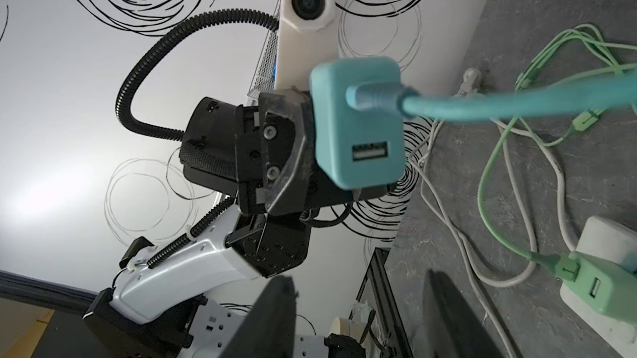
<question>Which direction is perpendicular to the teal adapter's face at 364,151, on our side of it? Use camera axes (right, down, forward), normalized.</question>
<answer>[0.07, 0.34, -0.94]</answer>
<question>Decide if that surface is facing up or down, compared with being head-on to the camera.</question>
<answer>Down.</answer>
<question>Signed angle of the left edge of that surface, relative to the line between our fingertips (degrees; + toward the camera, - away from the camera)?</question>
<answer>9</answer>
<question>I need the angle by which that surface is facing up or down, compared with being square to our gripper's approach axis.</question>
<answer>Up by 19 degrees.</answer>
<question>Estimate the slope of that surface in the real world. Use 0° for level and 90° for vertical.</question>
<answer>88 degrees.</answer>
